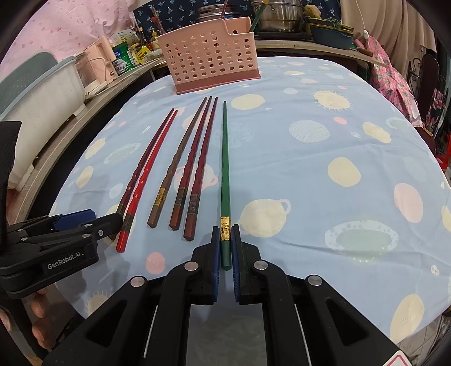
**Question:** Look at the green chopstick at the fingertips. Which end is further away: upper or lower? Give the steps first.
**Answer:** Ends: lower [225, 270]; upper [224, 100]
Axis, upper to lower (right, down, forward): (0.01, 0.77, -0.64)
Result: upper

